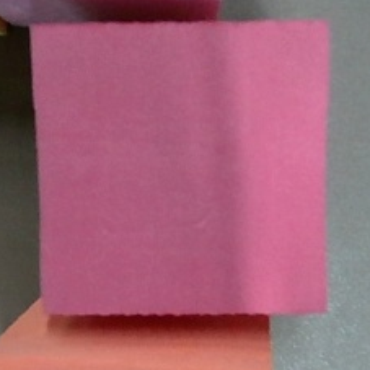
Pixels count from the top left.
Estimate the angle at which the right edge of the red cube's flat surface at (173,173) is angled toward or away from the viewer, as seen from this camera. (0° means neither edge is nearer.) toward the viewer by 2°
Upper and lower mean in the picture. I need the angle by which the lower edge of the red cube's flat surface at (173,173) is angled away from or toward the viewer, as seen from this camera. away from the viewer by 4°
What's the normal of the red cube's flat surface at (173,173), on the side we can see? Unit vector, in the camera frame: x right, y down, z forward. (-0.02, 0.09, -1.00)
